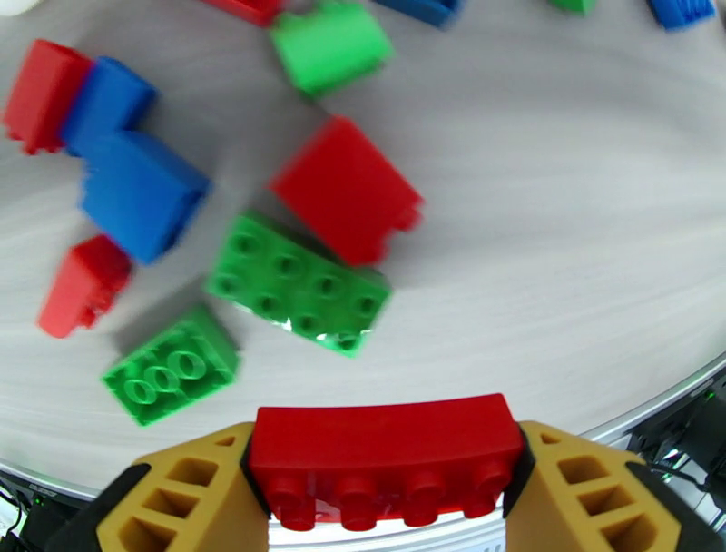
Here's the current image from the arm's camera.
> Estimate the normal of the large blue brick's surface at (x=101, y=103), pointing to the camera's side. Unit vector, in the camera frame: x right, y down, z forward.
[0.13, 0.27, -0.95]
